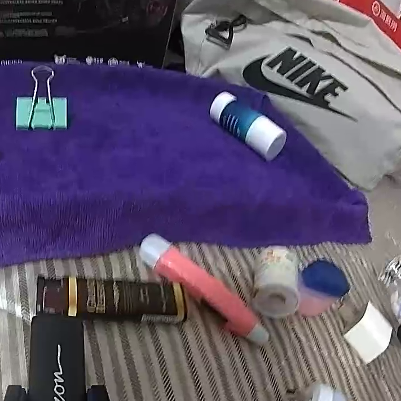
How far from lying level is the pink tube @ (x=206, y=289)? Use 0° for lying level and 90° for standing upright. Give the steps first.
Ends: right (x=267, y=340); left (x=142, y=240)
Axis, left to right (right, down, forward): [0.82, 0.54, -0.16]
Up: [0.35, -0.74, -0.58]
Result: 1°.

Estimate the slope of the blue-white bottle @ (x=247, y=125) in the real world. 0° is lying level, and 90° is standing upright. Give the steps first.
Ends: right (x=281, y=150); left (x=212, y=101)
Axis, left to right (right, down, forward): [0.69, 0.61, -0.38]
Up: [0.35, -0.74, -0.58]
Result: 1°.

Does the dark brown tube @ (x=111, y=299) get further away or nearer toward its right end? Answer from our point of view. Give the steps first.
Ends: right (x=187, y=305); left (x=35, y=294)
Axis, left to right (right, down, forward): [0.90, 0.13, 0.40]
Result: Further away.

